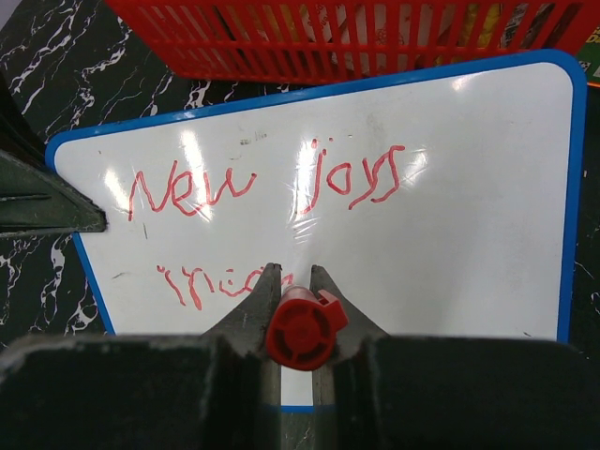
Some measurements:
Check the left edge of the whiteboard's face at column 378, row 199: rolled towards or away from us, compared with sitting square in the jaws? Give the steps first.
Normal (right, down, forward): [-0.18, 0.29, -0.94]
Line between the fingertips: [1.00, -0.01, -0.01]
Result: Away from us.
